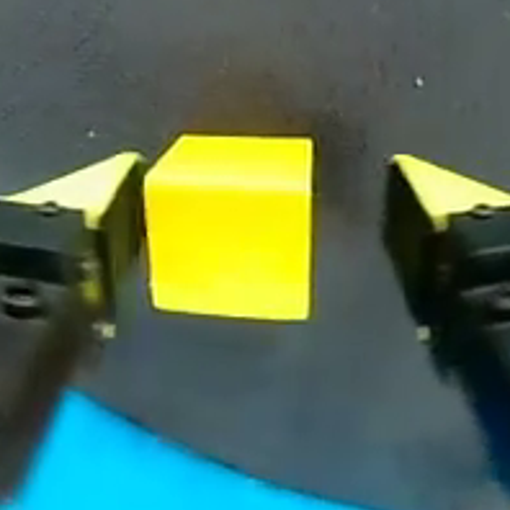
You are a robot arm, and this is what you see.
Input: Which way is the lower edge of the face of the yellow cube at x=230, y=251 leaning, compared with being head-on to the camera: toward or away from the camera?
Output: away from the camera
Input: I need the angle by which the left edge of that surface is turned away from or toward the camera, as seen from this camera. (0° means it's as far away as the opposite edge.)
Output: away from the camera by 9°
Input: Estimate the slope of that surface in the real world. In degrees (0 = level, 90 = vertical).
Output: 2°
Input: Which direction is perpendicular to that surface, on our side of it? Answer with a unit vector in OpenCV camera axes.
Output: x=-0.10, y=0.47, z=-0.88
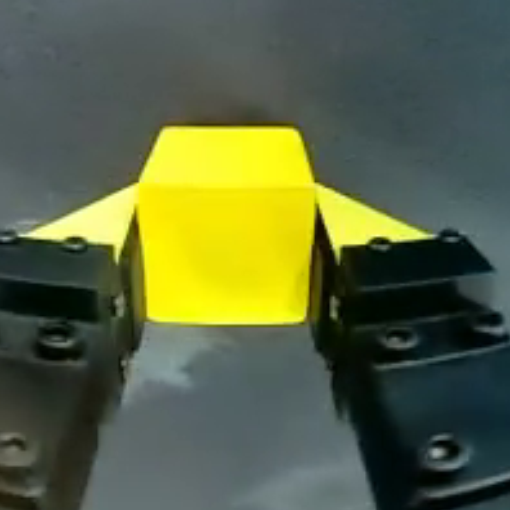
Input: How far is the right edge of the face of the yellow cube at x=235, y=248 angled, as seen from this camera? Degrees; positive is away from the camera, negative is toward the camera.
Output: -2
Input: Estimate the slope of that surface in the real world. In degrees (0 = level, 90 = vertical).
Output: 3°
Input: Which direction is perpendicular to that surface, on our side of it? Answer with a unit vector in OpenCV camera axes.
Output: x=0.00, y=0.52, z=-0.85
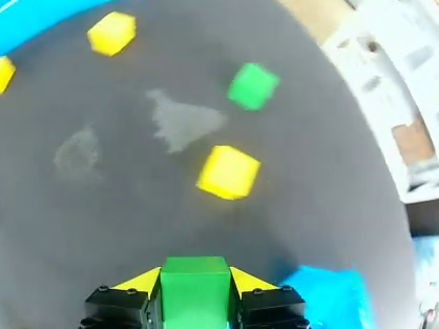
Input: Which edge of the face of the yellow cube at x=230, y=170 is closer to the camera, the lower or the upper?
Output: the lower edge
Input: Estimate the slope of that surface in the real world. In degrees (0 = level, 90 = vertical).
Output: 5°
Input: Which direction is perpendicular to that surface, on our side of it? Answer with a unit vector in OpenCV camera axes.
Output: x=0.22, y=-0.17, z=-0.96
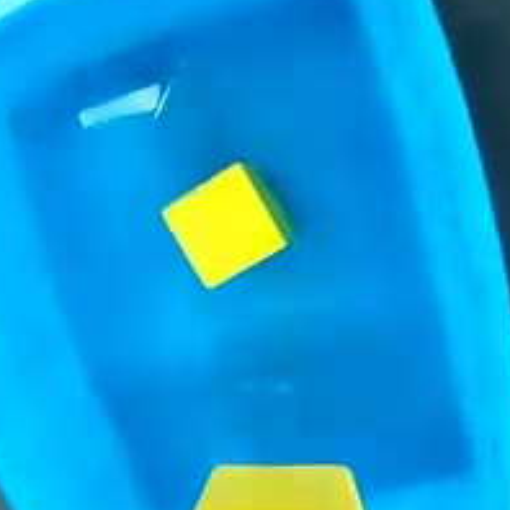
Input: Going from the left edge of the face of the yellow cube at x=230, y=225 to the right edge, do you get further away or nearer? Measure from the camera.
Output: nearer
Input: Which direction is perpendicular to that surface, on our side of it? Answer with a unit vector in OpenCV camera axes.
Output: x=-0.09, y=0.17, z=-0.98
